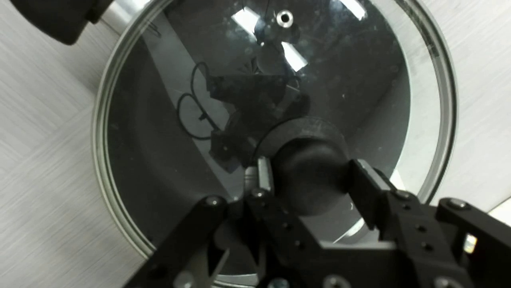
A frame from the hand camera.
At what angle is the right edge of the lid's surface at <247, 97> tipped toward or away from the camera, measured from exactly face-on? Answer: 8 deg away
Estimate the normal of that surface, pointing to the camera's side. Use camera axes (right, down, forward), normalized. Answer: x=0.16, y=0.26, z=-0.95
